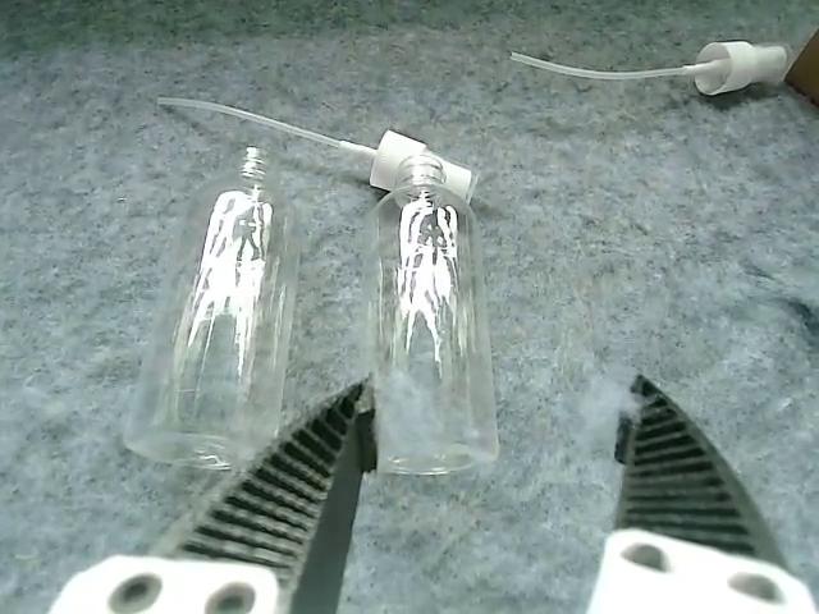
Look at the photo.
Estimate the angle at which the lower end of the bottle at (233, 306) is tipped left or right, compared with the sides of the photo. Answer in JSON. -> {"direction": "left", "degrees": 9}
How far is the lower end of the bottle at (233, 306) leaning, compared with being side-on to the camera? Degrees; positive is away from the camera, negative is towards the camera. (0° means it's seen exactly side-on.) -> -28
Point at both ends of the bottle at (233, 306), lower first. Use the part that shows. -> (207, 468) and (258, 148)
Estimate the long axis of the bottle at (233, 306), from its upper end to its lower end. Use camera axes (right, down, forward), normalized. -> x=0.00, y=0.89, z=-0.46
